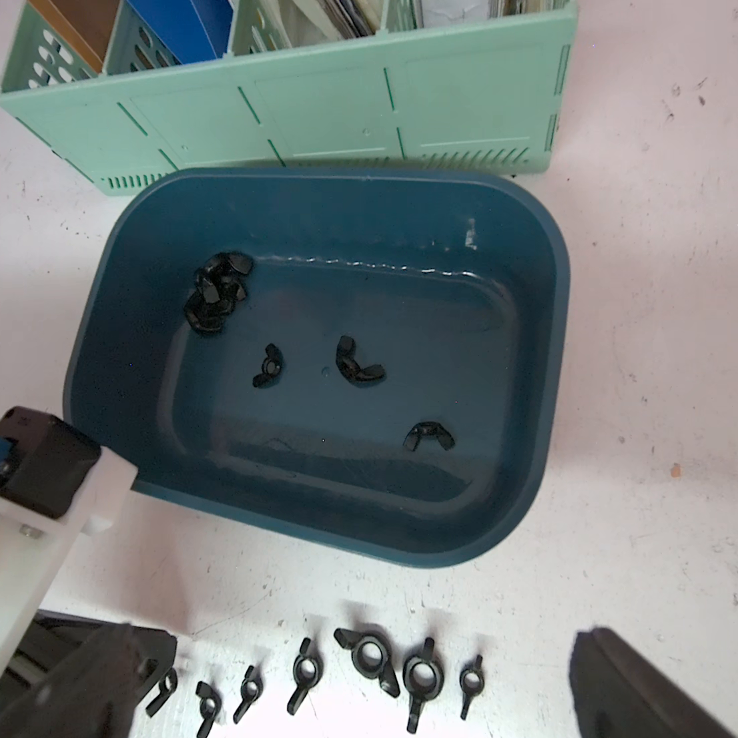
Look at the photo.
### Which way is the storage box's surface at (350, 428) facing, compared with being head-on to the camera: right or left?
Left

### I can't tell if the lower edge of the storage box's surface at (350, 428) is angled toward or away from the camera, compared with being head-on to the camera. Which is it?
Toward

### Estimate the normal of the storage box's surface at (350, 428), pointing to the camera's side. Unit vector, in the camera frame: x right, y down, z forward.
[-0.24, -0.29, -0.93]

